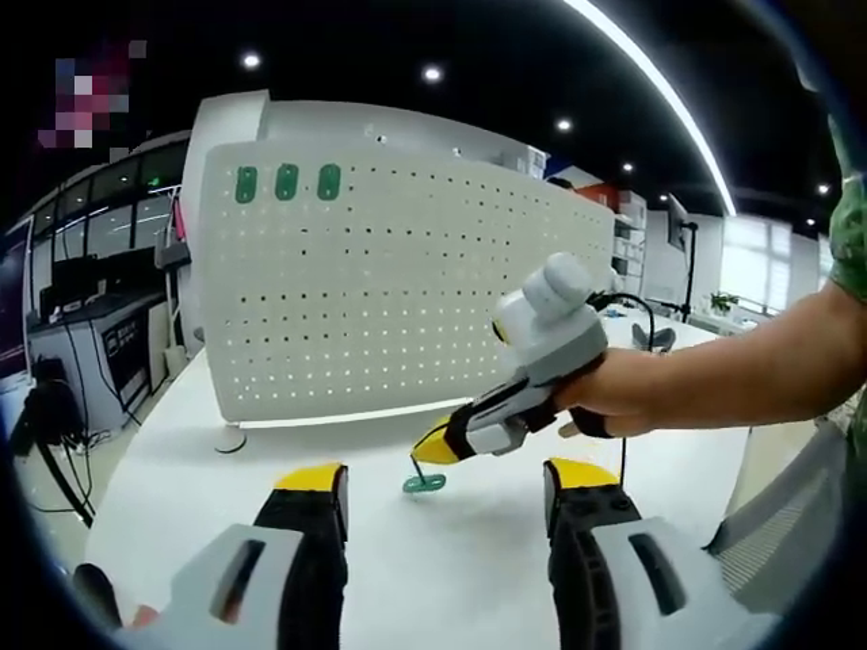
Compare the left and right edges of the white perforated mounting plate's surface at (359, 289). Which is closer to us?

left

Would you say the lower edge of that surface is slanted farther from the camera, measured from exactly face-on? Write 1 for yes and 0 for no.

1

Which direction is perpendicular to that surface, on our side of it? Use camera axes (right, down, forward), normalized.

[0.39, 0.26, -0.89]

